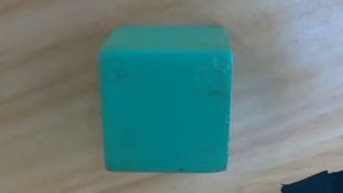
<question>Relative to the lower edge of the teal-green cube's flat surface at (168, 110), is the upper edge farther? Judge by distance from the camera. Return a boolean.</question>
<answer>False</answer>
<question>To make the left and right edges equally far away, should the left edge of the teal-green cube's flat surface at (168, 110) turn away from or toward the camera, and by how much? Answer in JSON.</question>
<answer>{"turn": "toward", "degrees": 3}</answer>
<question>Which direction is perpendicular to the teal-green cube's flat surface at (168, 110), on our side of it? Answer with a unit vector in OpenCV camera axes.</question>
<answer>[-0.04, 0.29, -0.96]</answer>
